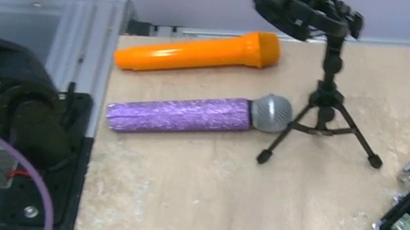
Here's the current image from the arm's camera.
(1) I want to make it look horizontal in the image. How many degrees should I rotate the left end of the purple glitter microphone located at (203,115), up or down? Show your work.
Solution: Ends: left (106,118); right (292,113)
Result: turn it up by 1 degree
